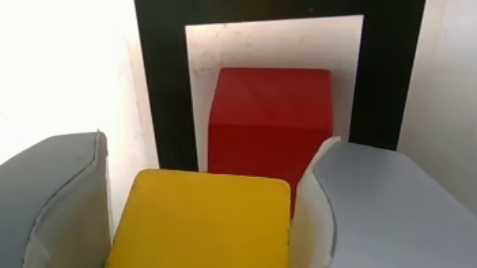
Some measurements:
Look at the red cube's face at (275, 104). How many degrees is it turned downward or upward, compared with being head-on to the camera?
up by 56°
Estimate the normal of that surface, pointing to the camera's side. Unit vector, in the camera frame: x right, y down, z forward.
(0.03, -0.80, -0.60)
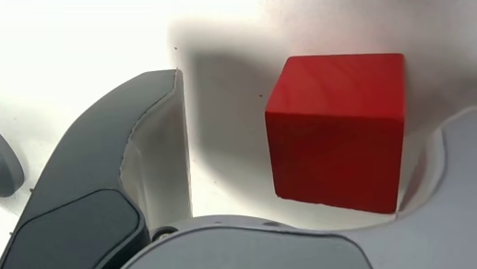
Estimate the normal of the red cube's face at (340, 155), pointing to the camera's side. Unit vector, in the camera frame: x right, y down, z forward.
(-0.30, 0.58, -0.76)
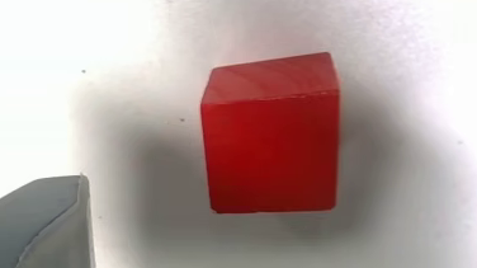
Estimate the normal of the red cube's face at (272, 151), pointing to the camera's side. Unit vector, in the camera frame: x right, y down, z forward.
(-0.04, 0.36, -0.93)
